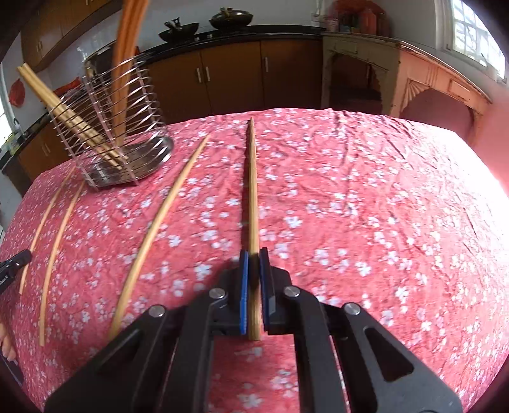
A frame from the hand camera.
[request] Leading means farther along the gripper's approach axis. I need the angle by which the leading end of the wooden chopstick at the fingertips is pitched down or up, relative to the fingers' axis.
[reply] 35 degrees up.
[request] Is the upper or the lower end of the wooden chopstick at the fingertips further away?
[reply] Upper.
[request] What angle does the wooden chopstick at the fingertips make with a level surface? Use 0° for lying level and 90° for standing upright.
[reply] 0 degrees.
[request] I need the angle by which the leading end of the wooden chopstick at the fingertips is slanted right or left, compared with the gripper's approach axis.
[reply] 1 degree left.
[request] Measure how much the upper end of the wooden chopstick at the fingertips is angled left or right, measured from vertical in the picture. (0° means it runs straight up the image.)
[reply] 1 degree left.
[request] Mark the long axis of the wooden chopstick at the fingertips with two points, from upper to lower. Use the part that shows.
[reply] column 252, row 117 and column 254, row 340
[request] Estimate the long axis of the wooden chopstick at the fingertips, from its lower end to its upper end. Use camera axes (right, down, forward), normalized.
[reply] (-0.01, -0.76, 0.64)
